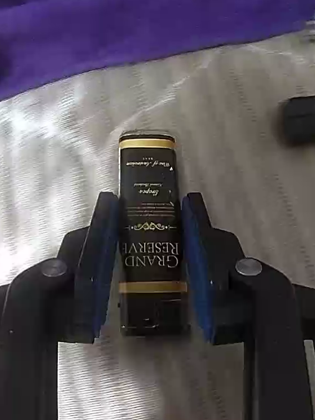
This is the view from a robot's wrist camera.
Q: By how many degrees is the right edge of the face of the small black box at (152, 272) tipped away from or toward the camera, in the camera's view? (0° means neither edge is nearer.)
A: 0°.
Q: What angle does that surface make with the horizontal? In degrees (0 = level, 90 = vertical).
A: 4°.
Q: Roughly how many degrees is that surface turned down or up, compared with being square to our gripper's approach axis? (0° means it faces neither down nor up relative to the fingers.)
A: Up by 44°.
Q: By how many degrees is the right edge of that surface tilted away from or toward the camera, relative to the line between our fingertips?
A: Toward the camera by 1°.
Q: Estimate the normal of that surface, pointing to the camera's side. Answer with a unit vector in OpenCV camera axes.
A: x=0.02, y=-0.23, z=-0.97
